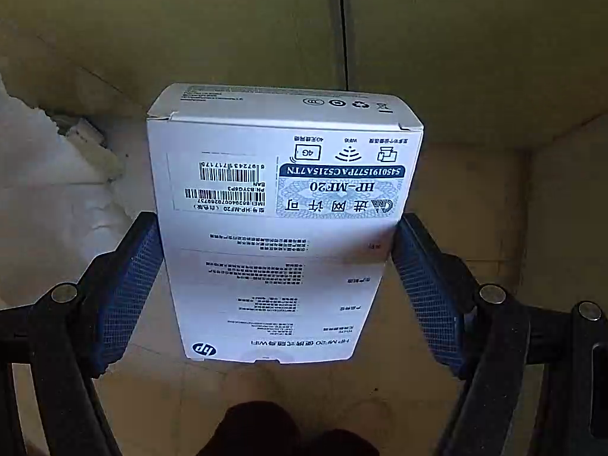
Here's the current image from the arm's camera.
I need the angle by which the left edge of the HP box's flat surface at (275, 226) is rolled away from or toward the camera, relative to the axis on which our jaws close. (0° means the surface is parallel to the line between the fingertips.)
0°
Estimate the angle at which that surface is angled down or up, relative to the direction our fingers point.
down by 2°
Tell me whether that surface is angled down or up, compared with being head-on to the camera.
down
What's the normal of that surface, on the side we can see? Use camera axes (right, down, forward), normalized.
[0.07, 0.54, -0.84]
